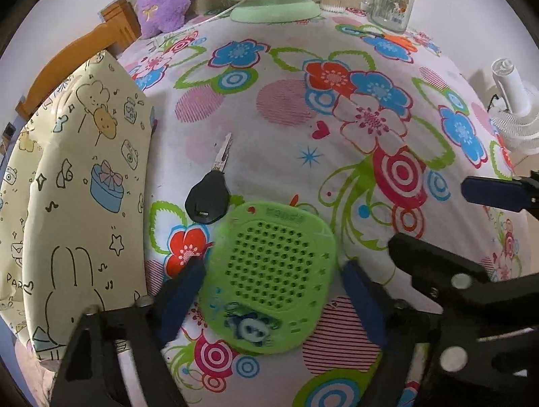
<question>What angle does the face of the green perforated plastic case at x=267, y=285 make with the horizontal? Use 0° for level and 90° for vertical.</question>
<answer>0 deg</answer>
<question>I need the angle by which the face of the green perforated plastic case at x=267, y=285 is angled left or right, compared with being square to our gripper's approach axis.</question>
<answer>6 deg left</answer>
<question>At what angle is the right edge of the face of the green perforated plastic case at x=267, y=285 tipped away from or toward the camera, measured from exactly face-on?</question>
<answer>5 deg toward</answer>
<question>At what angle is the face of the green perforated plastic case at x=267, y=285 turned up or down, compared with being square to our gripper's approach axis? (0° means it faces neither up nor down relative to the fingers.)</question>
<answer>35 deg up</answer>
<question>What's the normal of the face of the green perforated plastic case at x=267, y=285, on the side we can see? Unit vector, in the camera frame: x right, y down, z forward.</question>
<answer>[-0.08, -0.34, -0.94]</answer>
